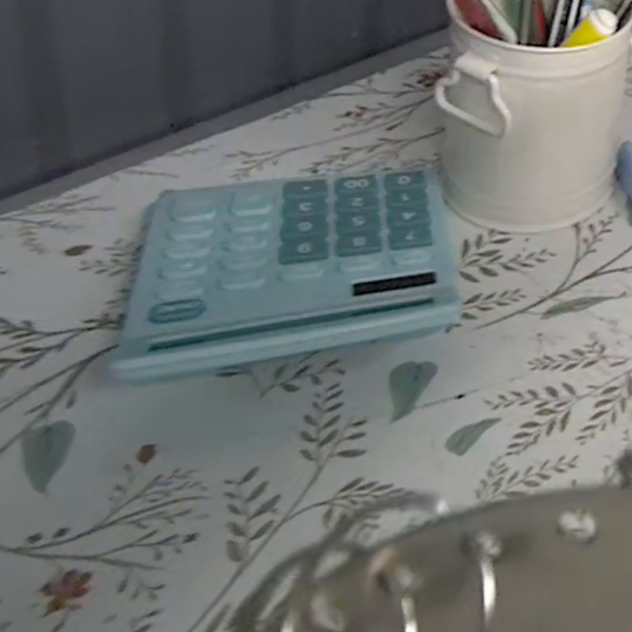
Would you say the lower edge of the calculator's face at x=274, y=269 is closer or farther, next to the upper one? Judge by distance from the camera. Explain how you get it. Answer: Normal (right, down, forward): (-0.07, -0.79, -0.61)
Result: closer
